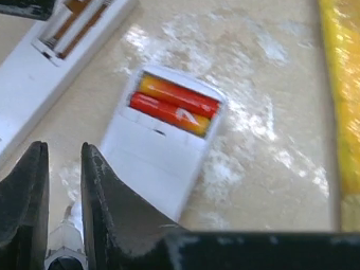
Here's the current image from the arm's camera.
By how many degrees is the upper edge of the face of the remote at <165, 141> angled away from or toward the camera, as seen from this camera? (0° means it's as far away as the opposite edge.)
away by 4°

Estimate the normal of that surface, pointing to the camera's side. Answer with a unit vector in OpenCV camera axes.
(0.02, -0.08, -1.00)

